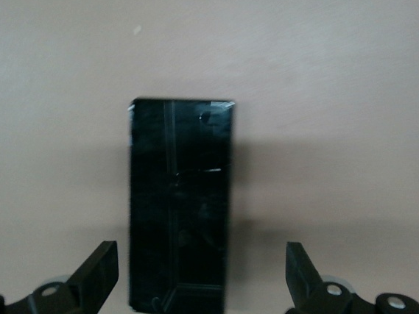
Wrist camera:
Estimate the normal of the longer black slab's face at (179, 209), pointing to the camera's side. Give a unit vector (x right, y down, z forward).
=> x=-0.11, y=0.14, z=-0.98
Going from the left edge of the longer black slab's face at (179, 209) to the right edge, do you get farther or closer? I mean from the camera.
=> Closer
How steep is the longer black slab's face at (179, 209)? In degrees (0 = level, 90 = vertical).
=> 1 deg
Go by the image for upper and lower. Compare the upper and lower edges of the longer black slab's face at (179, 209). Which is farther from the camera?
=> Lower
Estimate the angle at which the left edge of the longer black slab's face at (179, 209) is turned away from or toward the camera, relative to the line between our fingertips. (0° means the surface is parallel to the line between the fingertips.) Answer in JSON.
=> {"direction": "away", "degrees": 4}
